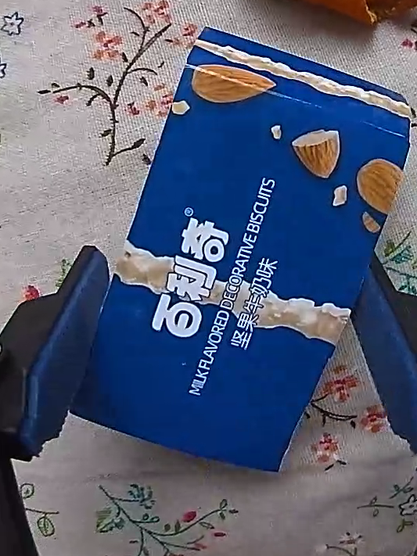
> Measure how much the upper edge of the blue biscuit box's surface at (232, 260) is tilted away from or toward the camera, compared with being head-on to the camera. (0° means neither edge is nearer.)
10 degrees toward
